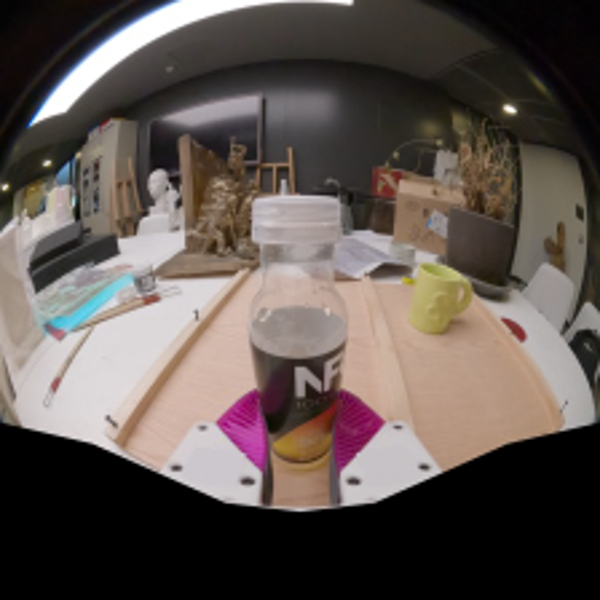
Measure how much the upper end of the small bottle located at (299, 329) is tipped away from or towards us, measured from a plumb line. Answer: away by 13 degrees
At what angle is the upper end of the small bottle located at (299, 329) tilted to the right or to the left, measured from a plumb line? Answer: left by 2 degrees
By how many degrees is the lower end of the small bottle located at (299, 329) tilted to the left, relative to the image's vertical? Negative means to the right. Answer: -1
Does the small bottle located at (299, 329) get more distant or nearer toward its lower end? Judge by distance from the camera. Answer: more distant
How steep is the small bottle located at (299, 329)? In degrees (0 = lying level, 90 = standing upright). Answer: 77 degrees
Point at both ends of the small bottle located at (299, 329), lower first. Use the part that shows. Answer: (301, 462) and (298, 195)
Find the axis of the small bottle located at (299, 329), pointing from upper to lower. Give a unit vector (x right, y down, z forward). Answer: x=0.01, y=0.97, z=0.25
